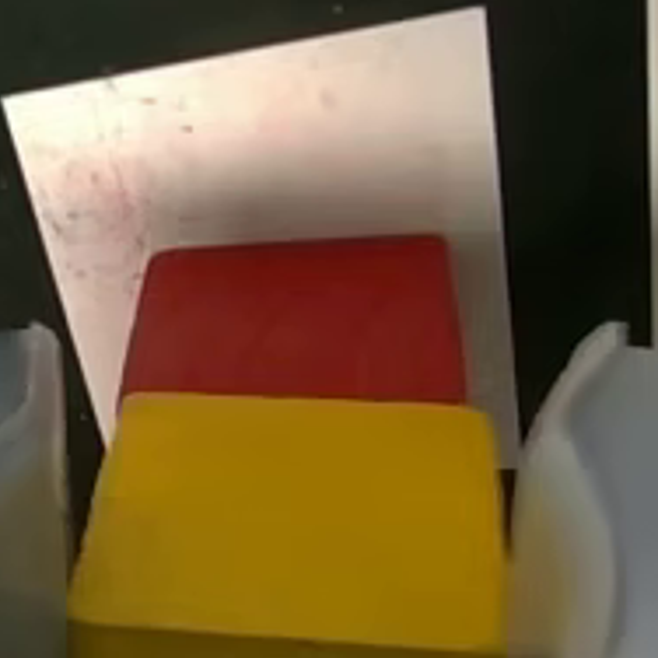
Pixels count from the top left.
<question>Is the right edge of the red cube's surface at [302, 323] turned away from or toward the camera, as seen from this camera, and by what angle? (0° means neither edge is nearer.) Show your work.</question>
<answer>Normal (right, down, forward): x=-0.05, y=-0.85, z=-0.52
Result: Toward the camera by 6°.</answer>
